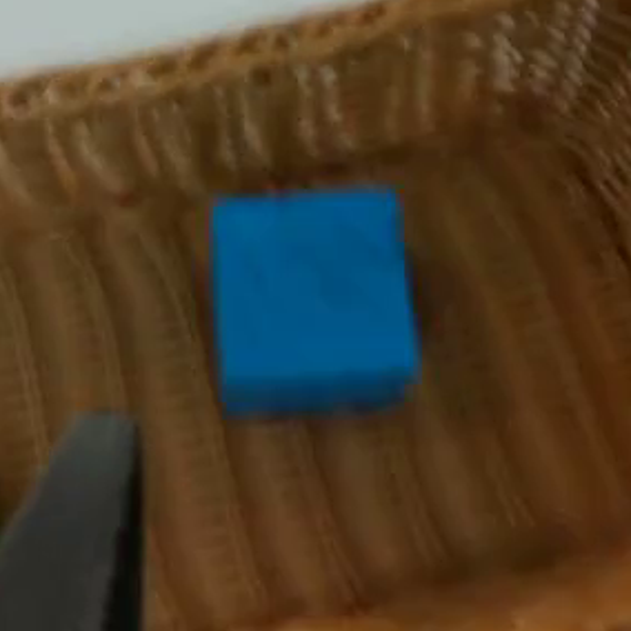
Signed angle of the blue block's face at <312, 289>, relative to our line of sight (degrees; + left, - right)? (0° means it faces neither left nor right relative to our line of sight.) -6
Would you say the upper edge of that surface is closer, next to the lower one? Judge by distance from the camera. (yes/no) no
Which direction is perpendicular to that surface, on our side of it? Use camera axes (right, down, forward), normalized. (0.10, -0.18, -0.98)
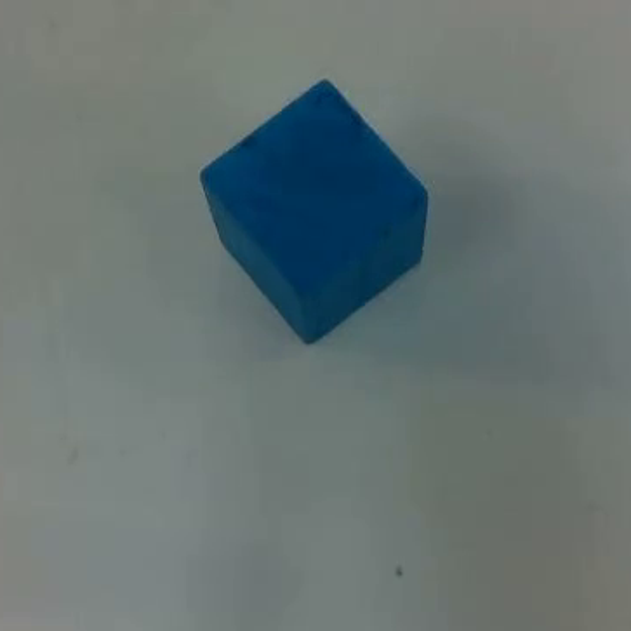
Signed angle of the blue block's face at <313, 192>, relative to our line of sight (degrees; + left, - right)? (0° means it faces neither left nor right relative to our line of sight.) 3
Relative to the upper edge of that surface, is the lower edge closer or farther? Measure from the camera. closer
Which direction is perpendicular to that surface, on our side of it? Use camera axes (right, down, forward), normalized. (-0.04, -0.33, -0.94)
